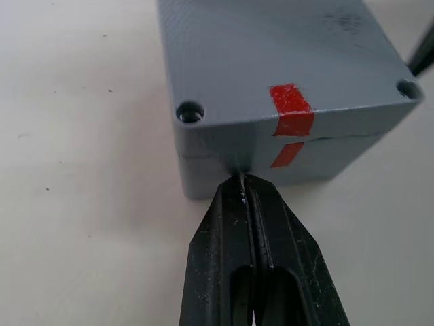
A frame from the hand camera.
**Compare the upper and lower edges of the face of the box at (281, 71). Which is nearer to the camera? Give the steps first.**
Normal (right, down, forward): x=0.04, y=-0.46, z=-0.89
Result: lower

